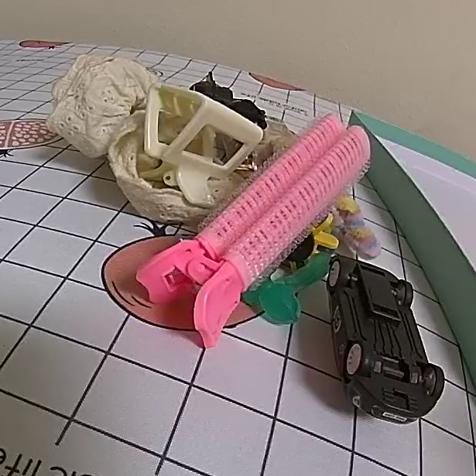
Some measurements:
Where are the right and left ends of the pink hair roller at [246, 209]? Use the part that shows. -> [340, 119] and [152, 301]
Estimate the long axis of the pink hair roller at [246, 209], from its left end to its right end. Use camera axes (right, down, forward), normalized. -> [0.66, -0.65, 0.38]
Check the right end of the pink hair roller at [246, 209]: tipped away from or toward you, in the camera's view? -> Away from me.
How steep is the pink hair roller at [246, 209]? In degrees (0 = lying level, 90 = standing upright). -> 31°.
